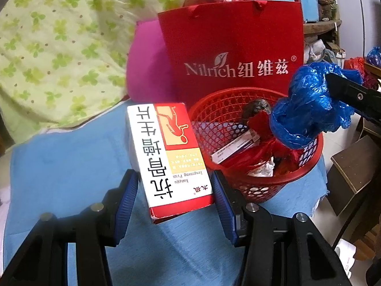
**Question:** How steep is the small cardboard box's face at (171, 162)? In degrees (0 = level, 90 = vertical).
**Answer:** 41°

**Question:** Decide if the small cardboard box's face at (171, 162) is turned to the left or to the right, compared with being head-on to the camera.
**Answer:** right

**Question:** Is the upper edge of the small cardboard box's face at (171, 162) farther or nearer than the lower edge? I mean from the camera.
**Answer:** farther

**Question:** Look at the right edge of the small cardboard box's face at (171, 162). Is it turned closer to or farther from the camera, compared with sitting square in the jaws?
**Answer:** farther

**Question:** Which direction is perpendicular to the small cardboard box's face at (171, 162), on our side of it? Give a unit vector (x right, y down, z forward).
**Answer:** [0.39, -0.42, -0.82]

